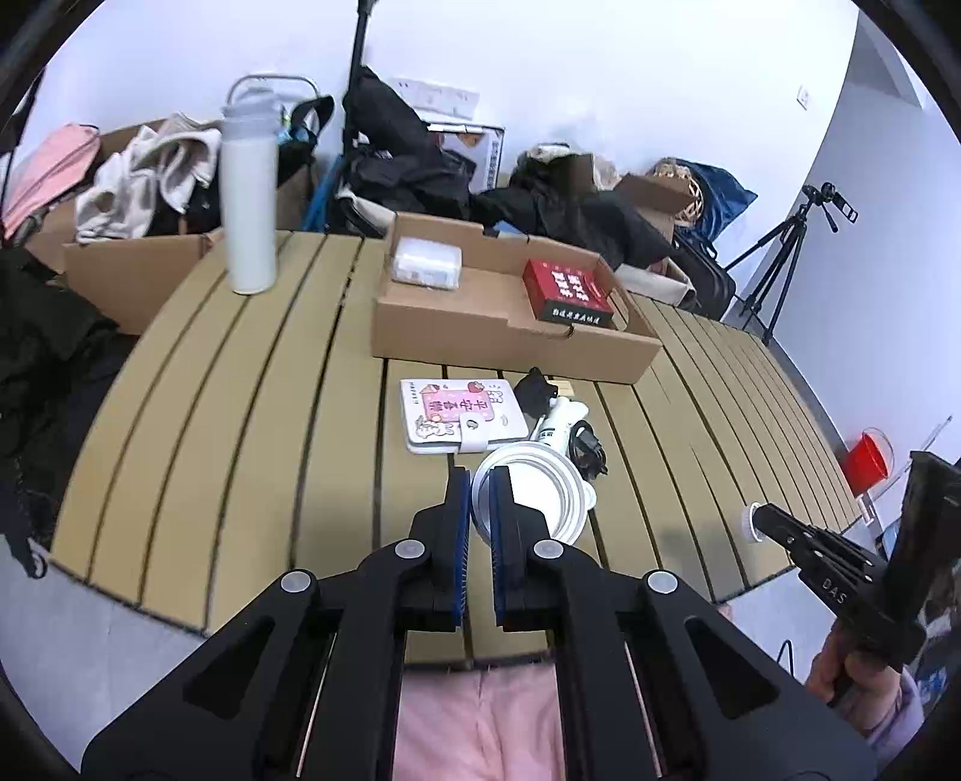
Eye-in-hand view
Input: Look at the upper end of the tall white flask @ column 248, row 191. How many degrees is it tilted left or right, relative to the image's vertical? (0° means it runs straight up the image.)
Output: 1 degree left.
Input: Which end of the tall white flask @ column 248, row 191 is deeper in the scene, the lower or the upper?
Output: Lower.
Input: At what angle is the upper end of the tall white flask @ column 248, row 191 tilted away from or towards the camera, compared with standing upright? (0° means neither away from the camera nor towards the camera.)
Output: 1 degree towards.
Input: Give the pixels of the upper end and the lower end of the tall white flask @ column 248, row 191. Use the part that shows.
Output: column 252, row 90 and column 256, row 293
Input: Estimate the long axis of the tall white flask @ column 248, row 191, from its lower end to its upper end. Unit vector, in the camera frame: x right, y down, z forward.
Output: x=0.26, y=-0.64, z=-0.72
